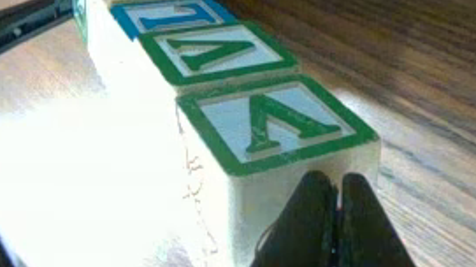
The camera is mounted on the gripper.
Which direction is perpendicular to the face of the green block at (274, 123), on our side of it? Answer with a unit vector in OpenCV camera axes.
[0.03, -0.86, -0.51]
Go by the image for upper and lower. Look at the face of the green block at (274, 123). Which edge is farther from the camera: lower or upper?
Upper.
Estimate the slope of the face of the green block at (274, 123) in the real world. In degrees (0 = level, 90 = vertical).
89 degrees.
